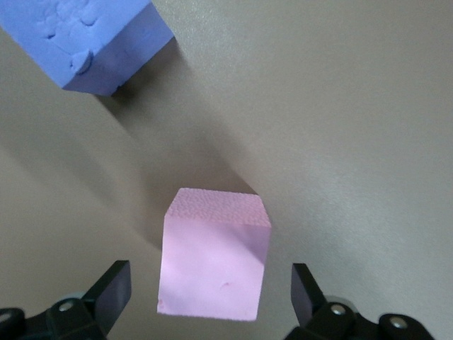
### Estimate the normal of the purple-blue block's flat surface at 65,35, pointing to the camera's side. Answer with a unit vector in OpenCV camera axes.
(-0.01, 0.21, -0.98)

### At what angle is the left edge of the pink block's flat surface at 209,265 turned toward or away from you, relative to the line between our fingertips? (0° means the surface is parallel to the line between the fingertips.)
Toward by 1 degree

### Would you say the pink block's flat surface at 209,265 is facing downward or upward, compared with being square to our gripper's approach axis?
Down

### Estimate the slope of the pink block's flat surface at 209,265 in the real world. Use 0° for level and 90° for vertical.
0 degrees

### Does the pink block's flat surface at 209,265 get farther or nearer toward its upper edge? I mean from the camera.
Nearer

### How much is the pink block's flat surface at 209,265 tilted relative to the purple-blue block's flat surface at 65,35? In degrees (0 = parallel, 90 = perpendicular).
1 degree

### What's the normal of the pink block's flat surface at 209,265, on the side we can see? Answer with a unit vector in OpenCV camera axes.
(0.00, 0.22, -0.98)

